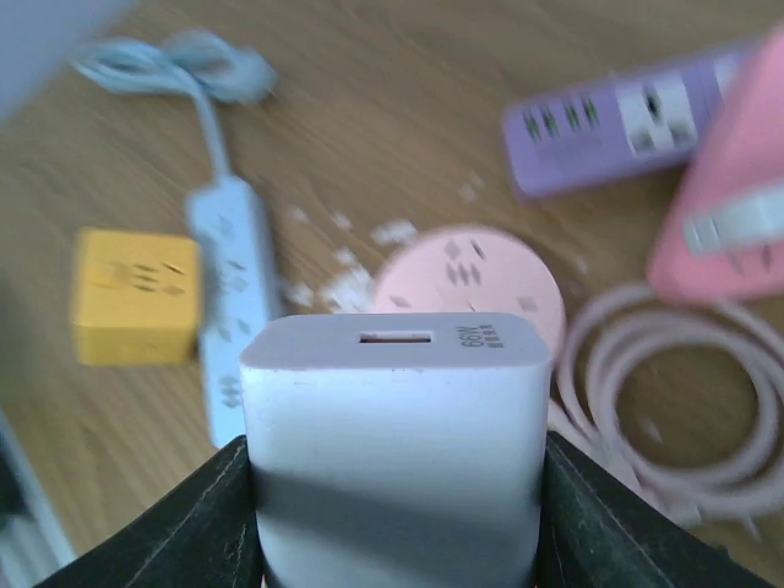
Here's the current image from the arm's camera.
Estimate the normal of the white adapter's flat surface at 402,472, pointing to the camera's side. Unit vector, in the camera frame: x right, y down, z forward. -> x=-0.06, y=0.23, z=-0.97
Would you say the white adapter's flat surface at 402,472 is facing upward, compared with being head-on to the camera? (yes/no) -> No.
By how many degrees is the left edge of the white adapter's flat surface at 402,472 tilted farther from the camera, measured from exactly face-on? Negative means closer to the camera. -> 3
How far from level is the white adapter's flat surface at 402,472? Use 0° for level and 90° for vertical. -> 37°.
